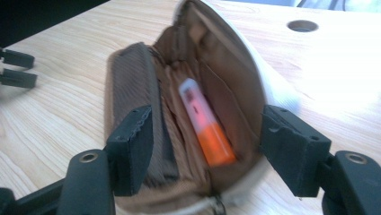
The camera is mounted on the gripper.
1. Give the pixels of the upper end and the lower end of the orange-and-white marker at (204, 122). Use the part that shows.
(184, 80) and (224, 166)
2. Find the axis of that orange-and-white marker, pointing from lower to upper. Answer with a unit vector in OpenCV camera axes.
x=-0.30, y=-0.69, z=0.66
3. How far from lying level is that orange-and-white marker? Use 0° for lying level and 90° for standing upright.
2 degrees.
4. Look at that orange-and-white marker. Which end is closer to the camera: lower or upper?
Lower.
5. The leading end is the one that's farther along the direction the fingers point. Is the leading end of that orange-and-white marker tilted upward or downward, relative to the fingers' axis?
Up.
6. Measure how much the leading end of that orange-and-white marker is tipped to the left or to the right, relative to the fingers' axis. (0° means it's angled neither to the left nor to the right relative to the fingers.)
19 degrees left.
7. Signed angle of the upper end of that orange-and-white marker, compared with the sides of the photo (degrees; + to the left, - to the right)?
25
